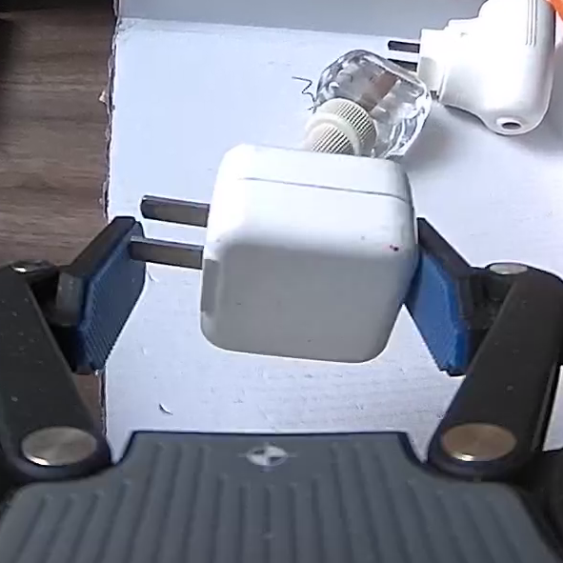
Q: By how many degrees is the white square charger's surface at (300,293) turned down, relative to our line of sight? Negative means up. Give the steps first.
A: Normal (right, down, forward): (-0.07, 0.69, -0.72)
Result: 45
